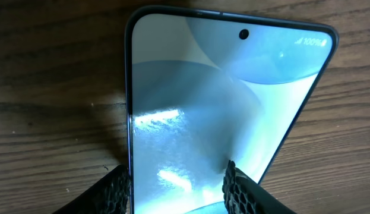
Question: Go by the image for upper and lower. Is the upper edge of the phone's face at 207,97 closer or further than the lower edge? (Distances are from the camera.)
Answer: Closer.

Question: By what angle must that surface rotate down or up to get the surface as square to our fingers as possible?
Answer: Turn it up by 8°.

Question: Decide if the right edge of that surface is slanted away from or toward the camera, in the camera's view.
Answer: Away.

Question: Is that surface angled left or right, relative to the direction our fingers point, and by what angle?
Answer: Right by 7°.

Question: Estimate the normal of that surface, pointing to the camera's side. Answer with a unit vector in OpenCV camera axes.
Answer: [0.14, 0.56, -0.82]

